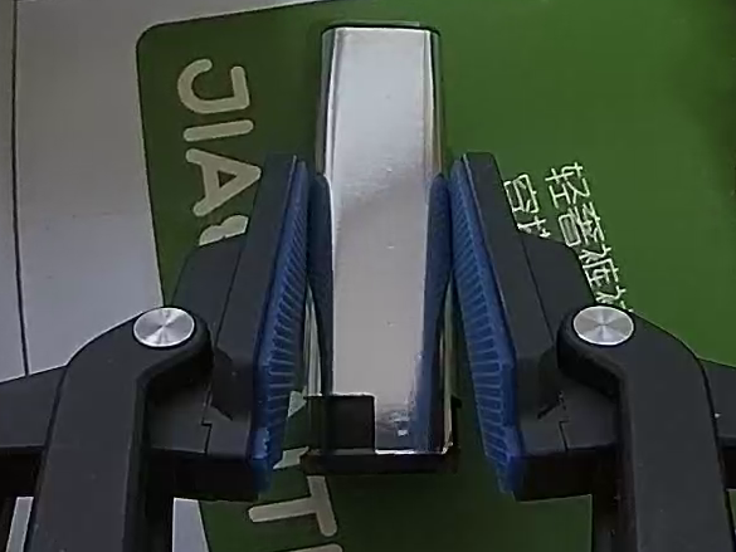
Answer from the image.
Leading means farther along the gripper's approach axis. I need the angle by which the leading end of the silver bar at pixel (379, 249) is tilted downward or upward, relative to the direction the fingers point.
38° up
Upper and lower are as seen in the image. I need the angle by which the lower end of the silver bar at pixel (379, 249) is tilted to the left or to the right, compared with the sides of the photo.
0°
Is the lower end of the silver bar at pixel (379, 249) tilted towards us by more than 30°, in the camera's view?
Nope
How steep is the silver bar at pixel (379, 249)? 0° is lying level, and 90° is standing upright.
0°
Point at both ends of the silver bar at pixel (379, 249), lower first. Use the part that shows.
(379, 470) and (378, 25)
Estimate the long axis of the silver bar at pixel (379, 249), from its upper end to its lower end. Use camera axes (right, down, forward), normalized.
x=0.00, y=0.97, z=-0.25
